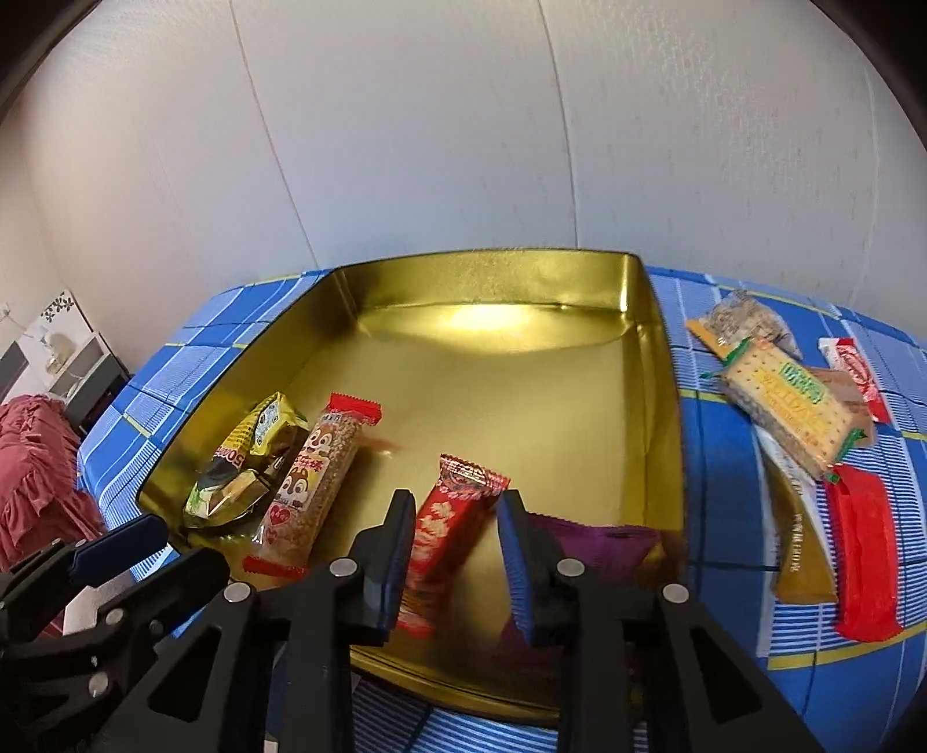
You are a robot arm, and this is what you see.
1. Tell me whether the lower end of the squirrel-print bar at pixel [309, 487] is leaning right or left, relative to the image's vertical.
Left.
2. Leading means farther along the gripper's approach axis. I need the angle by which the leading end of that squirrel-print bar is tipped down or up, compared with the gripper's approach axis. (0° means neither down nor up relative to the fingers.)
35° up.
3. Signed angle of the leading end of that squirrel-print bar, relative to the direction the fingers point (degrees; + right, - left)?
16
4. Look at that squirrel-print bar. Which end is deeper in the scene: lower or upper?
The upper end.
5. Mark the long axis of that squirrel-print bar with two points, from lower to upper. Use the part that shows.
[267, 583] and [358, 391]
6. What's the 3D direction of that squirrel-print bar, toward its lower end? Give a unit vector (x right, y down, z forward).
[-0.22, 0.69, -0.69]
